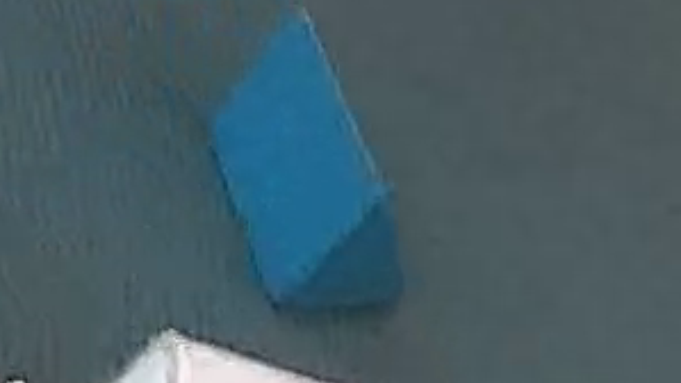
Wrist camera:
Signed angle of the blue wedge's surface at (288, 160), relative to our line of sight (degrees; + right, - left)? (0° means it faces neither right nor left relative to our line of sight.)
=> -48
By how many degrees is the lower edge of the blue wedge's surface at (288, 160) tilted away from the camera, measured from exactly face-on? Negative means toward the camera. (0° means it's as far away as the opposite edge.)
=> -4
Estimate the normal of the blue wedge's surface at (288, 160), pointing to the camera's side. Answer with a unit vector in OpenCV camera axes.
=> (-0.72, -0.03, -0.69)
